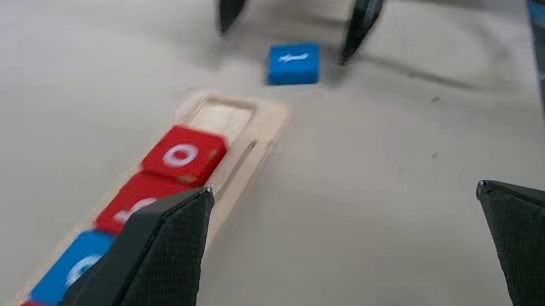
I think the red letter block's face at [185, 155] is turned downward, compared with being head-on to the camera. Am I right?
No
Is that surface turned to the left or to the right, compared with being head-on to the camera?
Left
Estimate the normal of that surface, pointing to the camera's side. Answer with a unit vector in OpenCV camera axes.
x=-0.09, y=-0.70, z=-0.70
